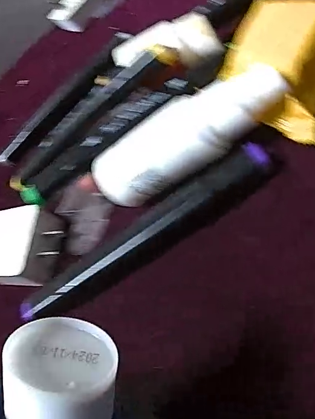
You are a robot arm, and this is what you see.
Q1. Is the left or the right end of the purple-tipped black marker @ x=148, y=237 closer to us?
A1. right

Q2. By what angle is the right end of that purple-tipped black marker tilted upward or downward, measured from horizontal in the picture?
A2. up by 34 degrees

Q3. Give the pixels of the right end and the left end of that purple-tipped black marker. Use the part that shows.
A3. x=269, y=154 and x=24, y=321

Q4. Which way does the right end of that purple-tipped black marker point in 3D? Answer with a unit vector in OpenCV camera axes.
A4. (0.80, -0.56, -0.22)

